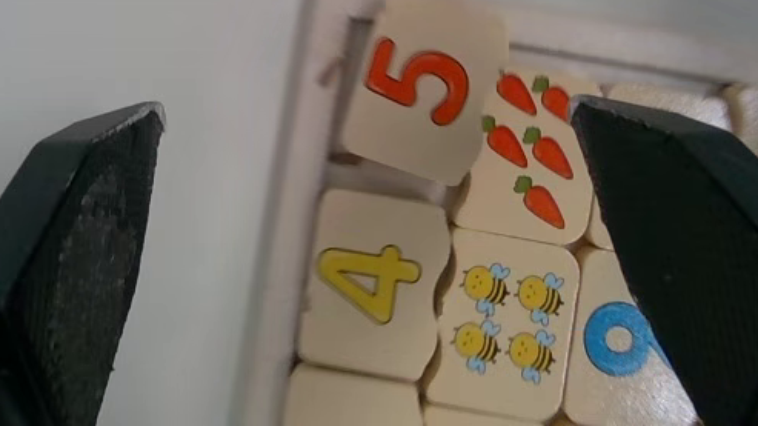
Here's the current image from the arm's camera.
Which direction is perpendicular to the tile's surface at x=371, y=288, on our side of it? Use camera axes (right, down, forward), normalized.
x=0.05, y=0.16, z=-0.99
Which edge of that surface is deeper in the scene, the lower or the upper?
the lower edge
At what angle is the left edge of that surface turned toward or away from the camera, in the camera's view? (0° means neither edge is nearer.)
toward the camera by 2 deg
